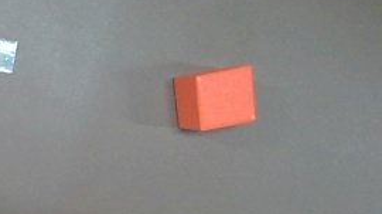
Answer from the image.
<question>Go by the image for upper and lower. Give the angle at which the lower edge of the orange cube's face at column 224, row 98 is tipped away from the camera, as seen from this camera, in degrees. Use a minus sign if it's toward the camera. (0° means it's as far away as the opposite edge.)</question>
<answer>2</answer>
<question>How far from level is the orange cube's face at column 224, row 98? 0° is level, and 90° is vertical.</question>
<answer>1 degree.</answer>
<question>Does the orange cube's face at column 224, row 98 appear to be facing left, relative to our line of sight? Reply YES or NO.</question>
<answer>NO</answer>
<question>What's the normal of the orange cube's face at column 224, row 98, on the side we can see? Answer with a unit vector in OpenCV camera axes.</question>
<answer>[0.42, 0.04, -0.91]</answer>
